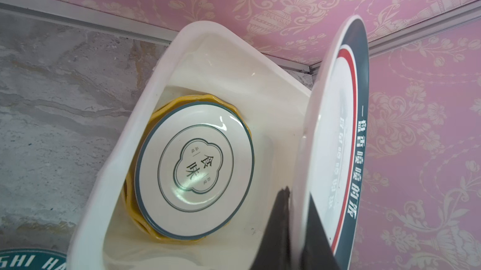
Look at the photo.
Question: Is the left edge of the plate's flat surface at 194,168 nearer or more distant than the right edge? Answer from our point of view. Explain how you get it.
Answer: Normal (right, down, forward): [0.57, -0.08, -0.81]
Result: nearer

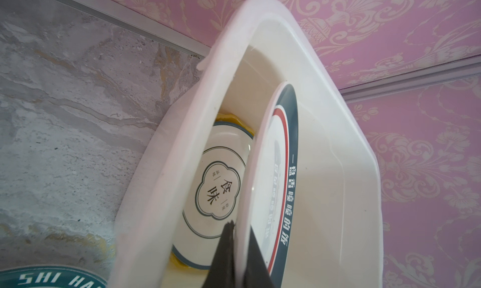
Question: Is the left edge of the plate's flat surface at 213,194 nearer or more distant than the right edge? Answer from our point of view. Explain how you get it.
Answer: Normal (right, down, forward): [0.66, -0.05, -0.75]
Result: nearer

